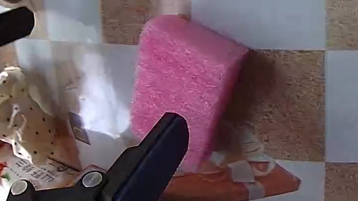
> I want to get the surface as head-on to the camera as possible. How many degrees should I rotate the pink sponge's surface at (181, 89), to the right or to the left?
Turn it 36 degrees right.
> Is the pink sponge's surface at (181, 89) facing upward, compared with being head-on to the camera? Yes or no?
No.
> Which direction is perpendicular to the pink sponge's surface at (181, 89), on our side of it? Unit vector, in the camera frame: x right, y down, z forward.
[-0.54, 0.41, -0.73]
